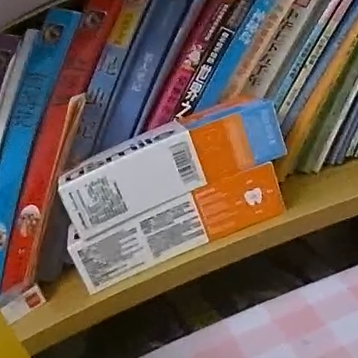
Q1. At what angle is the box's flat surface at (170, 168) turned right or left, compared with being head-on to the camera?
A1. 8 deg right

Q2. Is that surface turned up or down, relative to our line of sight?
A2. Down

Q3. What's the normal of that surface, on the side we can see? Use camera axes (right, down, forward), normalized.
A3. x=0.16, y=0.19, z=-0.97

